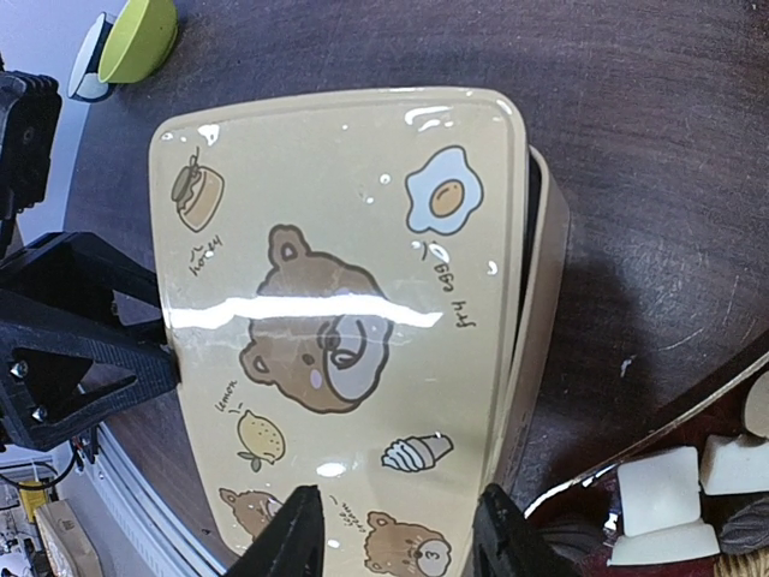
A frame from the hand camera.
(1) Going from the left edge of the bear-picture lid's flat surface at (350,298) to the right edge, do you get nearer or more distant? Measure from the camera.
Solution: Nearer.
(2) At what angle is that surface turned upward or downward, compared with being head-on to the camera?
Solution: Downward by 17°.
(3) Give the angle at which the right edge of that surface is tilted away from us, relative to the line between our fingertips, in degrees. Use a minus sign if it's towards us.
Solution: -15
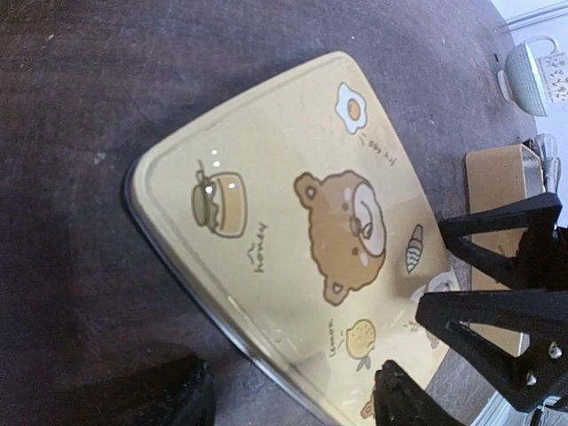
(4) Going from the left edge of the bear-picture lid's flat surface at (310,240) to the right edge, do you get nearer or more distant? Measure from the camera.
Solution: More distant.
